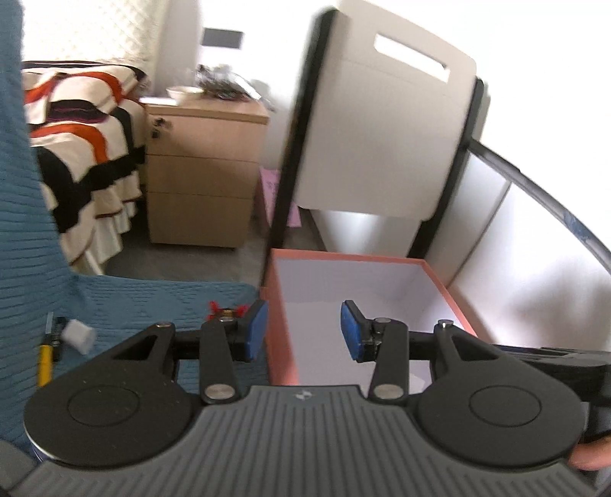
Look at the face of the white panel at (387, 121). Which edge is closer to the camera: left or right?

Left

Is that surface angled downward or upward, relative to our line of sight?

Down

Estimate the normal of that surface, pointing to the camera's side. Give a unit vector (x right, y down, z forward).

x=0.25, y=0.55, z=-0.80

